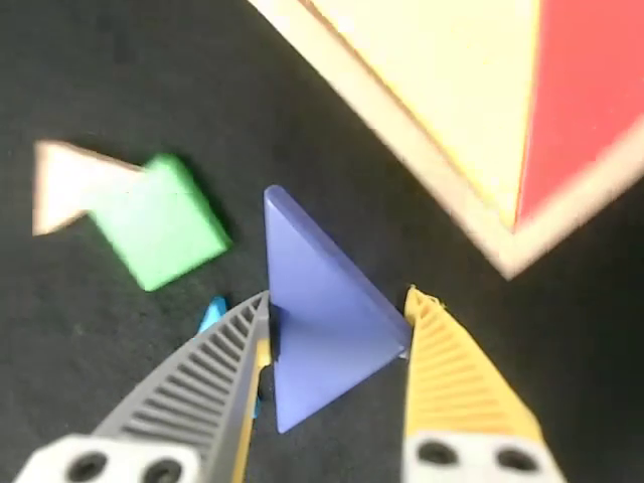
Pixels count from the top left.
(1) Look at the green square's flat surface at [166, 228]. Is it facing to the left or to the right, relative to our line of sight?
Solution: to the left
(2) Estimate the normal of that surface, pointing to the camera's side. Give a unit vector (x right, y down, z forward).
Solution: x=-0.08, y=0.22, z=-0.97
